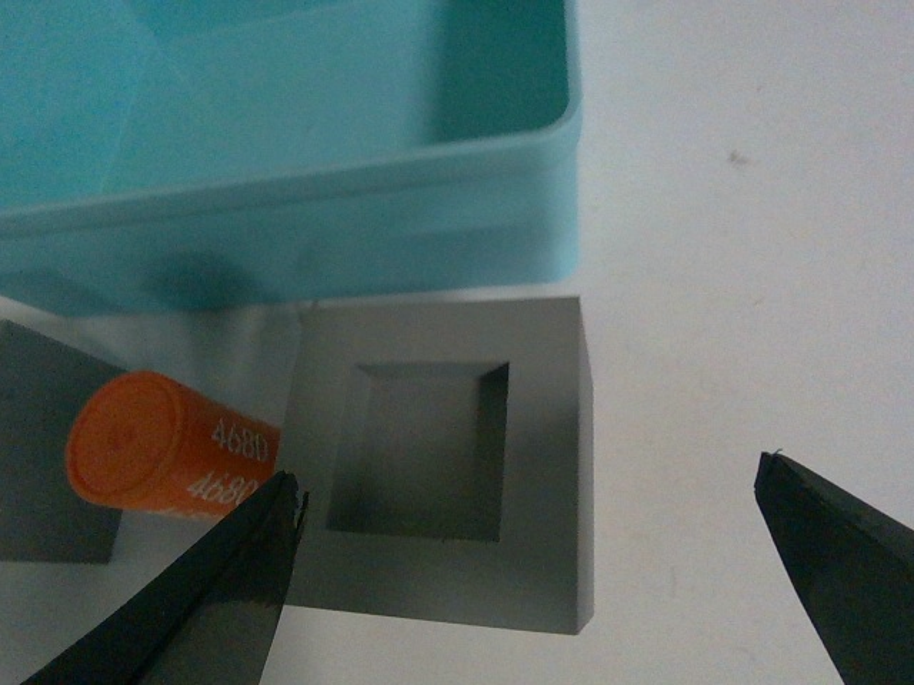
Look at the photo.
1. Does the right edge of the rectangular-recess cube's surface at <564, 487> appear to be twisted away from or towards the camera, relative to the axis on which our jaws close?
Towards the camera.
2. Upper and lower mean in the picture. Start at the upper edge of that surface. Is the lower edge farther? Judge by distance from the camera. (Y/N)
N
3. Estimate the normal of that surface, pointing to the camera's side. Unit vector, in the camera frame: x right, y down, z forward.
(-0.27, -0.42, -0.87)
